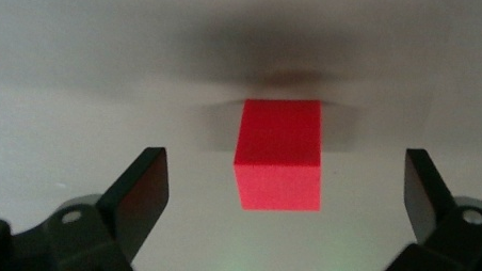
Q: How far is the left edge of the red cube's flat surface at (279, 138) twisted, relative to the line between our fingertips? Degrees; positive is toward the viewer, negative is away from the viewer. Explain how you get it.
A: Normal (right, down, forward): [-0.17, -0.47, -0.87]
Line between the fingertips: [0.98, 0.00, -0.17]
Result: -1
